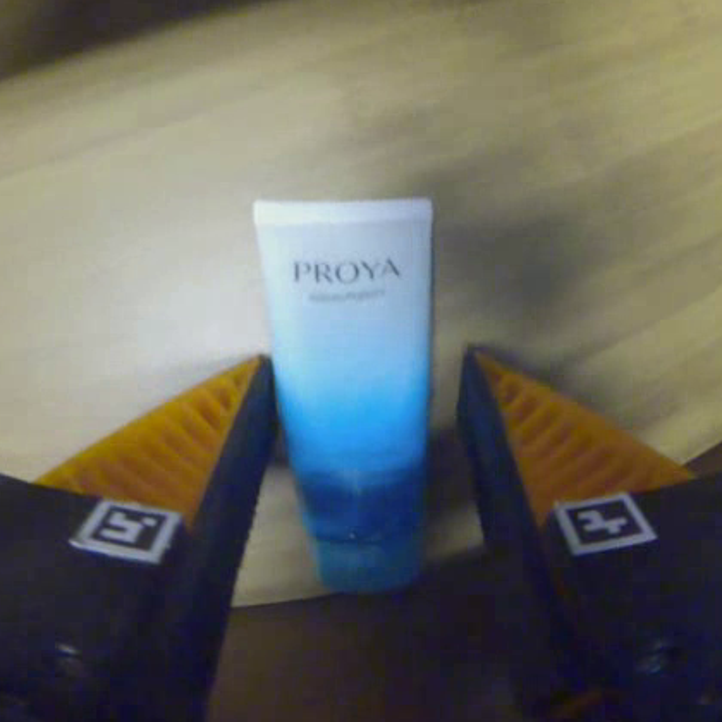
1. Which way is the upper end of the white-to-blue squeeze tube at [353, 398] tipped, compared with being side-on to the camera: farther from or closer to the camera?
Closer to the camera
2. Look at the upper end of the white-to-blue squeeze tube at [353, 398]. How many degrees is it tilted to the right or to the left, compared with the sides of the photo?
5 degrees to the left
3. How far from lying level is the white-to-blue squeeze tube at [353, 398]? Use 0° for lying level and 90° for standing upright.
14 degrees
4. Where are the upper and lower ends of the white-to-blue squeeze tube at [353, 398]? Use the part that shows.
[337, 199] and [374, 590]
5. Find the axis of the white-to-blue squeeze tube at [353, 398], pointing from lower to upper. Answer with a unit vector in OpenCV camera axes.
(-0.06, -0.90, -0.42)
